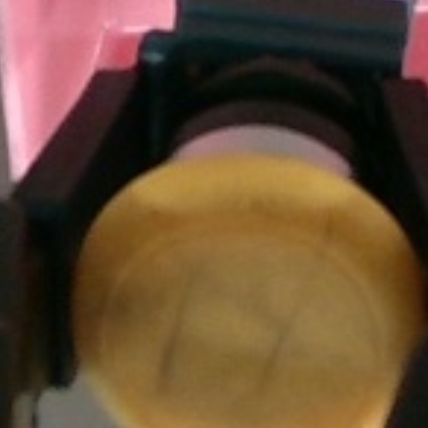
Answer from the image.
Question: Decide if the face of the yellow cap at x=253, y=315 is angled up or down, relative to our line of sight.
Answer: Down.

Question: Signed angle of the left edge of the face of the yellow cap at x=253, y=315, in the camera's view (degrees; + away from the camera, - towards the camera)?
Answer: 6

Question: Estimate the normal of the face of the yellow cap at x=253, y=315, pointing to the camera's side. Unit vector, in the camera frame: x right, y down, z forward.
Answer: [-0.13, 0.36, -0.93]

